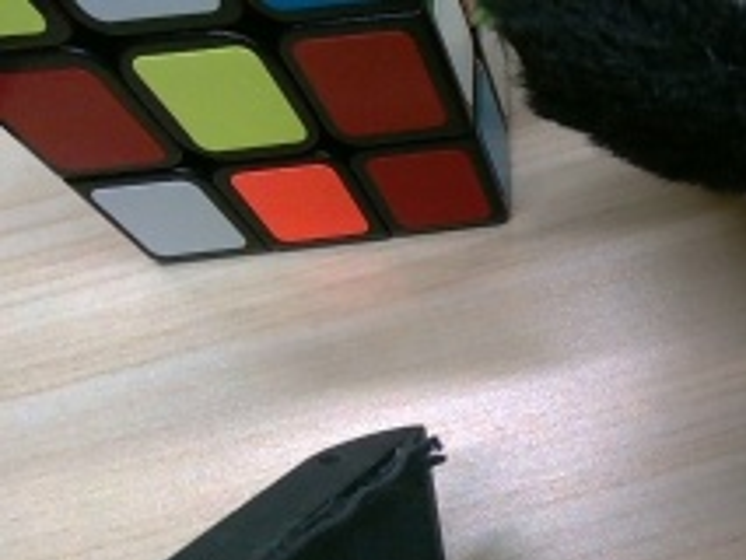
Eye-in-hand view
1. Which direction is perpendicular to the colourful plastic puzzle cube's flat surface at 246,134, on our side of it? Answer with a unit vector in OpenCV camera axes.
x=-0.09, y=0.81, z=-0.58
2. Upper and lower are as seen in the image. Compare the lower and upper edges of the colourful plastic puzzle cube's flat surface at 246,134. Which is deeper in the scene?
Lower.
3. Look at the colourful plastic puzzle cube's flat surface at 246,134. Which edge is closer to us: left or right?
Right.
